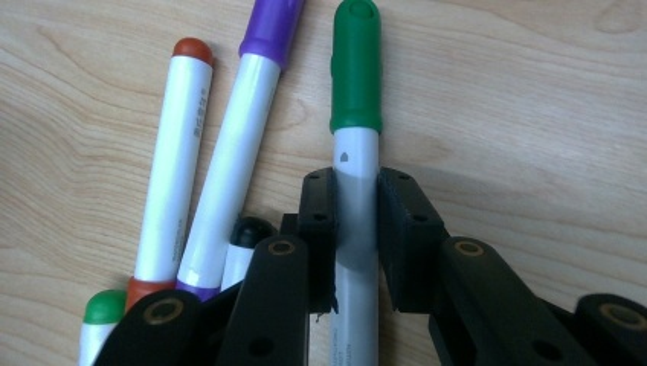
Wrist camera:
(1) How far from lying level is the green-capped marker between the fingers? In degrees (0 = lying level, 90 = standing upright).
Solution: 0 deg
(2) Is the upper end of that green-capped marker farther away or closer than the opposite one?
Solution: farther away
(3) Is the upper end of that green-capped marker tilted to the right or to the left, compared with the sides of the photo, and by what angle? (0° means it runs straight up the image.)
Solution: to the right by 4 deg
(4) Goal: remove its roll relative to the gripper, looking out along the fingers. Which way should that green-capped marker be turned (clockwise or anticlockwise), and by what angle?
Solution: turn it anticlockwise by 5 deg
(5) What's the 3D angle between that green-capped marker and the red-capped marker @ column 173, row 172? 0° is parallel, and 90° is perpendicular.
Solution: 1 deg
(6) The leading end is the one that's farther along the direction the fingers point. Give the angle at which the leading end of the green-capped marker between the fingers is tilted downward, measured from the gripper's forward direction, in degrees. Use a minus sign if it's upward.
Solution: -67
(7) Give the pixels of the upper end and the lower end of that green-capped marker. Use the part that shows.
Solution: column 362, row 0 and column 352, row 132
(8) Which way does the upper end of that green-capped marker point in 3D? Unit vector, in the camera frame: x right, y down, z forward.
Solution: (0.08, -0.99, 0.08)
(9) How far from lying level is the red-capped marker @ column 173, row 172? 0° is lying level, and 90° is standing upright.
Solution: 1 deg
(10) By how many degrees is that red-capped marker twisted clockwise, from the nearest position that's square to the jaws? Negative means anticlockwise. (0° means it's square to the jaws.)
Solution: 6
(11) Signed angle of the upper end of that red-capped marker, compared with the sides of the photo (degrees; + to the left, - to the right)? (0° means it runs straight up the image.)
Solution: -8
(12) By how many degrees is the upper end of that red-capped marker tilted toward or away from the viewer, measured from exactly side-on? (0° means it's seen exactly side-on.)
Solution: away from the viewer by 5 deg
